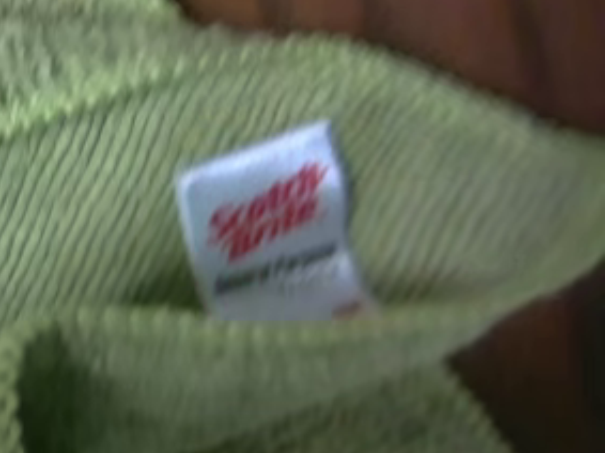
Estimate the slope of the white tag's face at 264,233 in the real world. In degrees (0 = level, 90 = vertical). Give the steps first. Normal (right, down, forward): x=0.35, y=0.25, z=-0.90
Up: x=0.29, y=0.24, z=-0.93
Result: 4°
